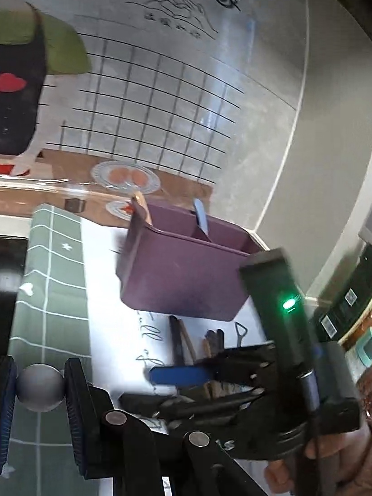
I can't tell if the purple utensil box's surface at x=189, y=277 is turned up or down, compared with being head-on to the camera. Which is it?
down

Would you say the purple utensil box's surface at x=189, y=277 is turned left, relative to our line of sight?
no

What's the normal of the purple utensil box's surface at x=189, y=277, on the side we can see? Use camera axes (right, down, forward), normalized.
[0.33, 0.54, -0.78]

